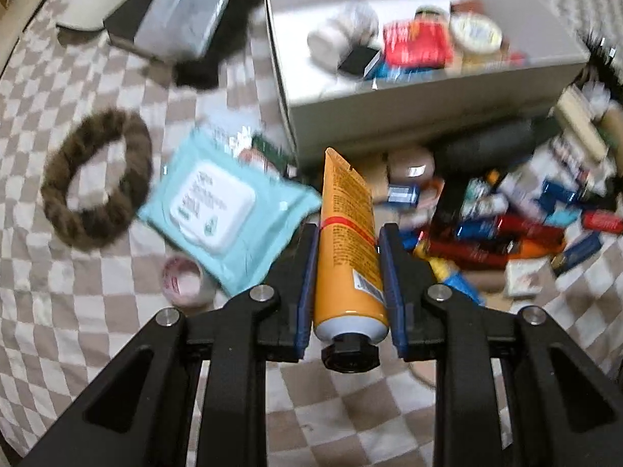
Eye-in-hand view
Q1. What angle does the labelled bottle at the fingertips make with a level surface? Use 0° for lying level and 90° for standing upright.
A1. 35 degrees

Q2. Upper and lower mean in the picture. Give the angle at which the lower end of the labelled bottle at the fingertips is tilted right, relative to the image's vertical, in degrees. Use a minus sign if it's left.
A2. 3

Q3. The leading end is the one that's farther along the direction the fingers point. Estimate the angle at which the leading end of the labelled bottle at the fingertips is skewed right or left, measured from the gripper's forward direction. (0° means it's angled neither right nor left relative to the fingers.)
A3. 2 degrees left

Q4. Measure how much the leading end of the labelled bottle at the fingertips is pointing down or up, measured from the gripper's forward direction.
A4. 12 degrees up

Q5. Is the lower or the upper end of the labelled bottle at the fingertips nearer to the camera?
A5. Lower

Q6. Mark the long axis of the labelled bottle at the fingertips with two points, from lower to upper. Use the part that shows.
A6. (355, 372) and (342, 147)

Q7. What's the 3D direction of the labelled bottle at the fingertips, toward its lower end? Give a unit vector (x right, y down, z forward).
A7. (-0.05, 0.67, -0.74)

